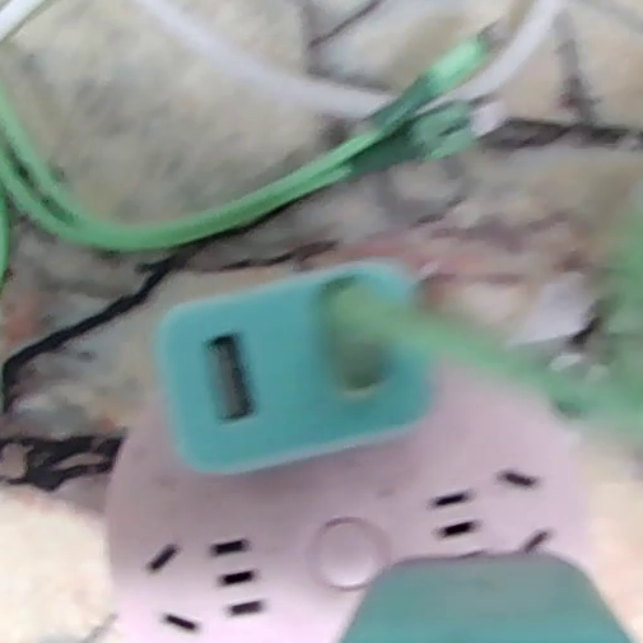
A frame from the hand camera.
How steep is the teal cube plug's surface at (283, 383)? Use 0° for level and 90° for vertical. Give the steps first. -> Normal (right, down, forward): x=-0.02, y=-0.06, z=-1.00
Up: x=-0.02, y=-0.11, z=-0.99
Result: 3 deg.
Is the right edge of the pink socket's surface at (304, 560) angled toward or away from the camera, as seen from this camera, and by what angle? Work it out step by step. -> Normal (right, down, forward): x=-0.03, y=-0.11, z=-0.99
Result: Toward by 3 deg.
